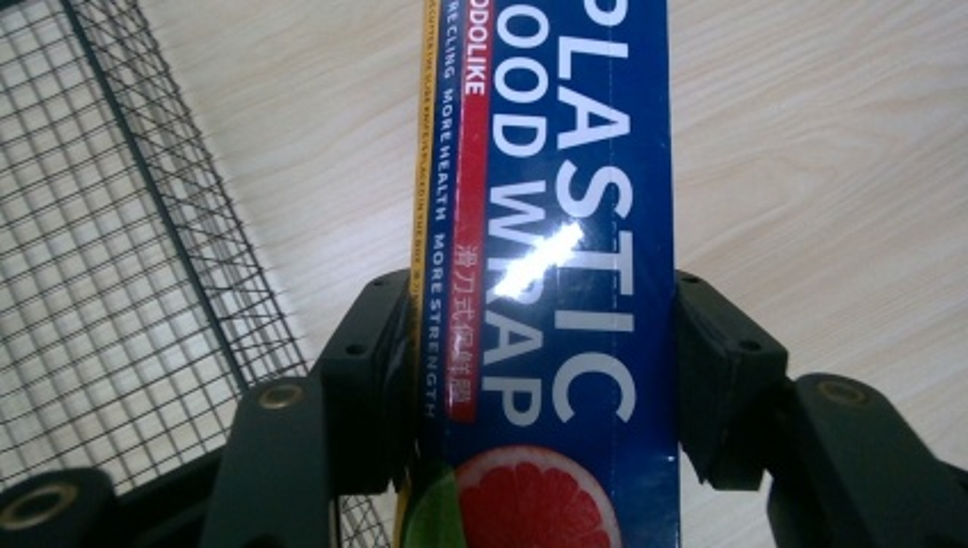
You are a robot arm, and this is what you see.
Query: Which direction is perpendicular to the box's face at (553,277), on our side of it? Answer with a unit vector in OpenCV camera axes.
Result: [0.12, -0.18, -0.98]
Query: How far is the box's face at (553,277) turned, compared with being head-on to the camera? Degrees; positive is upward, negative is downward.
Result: 10
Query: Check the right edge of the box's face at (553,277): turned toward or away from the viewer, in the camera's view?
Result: Away
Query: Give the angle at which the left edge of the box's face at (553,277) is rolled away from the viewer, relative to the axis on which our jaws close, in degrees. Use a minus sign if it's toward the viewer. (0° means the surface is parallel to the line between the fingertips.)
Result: -7
